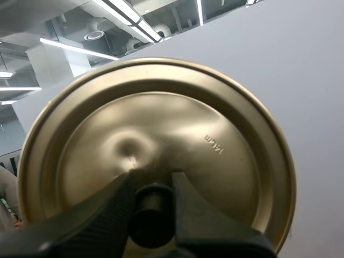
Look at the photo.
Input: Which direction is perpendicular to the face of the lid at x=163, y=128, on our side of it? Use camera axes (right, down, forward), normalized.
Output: x=-0.04, y=0.06, z=-1.00
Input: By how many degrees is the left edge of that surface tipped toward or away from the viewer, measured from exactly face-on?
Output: Away from the viewer by 4°
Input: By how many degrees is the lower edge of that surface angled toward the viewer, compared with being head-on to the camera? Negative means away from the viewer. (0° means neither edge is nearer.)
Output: -3
